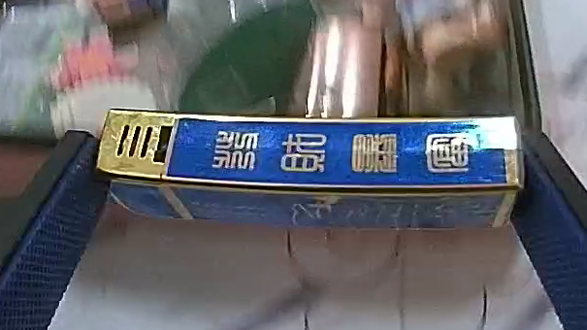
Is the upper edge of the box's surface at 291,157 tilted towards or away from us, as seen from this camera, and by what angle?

24 degrees away from us

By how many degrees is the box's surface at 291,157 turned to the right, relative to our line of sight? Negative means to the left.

-9

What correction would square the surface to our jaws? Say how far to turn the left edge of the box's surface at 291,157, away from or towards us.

Turn it 8 degrees towards us

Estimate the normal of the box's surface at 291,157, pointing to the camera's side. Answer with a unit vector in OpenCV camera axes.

[-0.14, -0.38, -0.91]

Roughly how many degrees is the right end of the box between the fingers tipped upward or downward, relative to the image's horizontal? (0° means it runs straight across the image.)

2 degrees downward

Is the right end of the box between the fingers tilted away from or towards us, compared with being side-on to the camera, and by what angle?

9 degrees towards us

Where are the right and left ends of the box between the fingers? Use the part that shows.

521,175 and 97,159

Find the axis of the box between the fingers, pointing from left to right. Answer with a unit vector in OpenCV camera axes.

[0.99, 0.04, -0.16]

